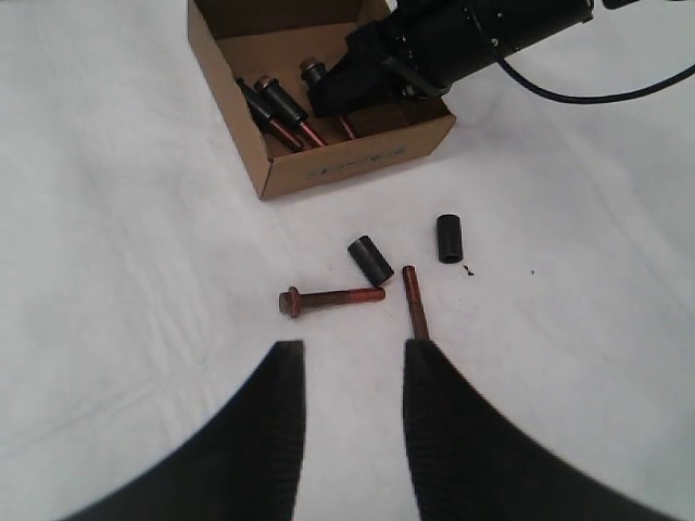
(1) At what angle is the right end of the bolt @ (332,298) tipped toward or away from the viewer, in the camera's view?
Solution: away from the viewer by 24°
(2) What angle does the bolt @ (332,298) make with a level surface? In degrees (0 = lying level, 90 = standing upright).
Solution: 6°
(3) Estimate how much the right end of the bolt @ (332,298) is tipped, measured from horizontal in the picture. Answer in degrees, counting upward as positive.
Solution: 6
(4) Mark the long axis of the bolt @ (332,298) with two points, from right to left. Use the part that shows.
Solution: (385,293) and (279,304)
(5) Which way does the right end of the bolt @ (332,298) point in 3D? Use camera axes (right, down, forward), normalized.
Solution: (0.90, -0.06, 0.43)
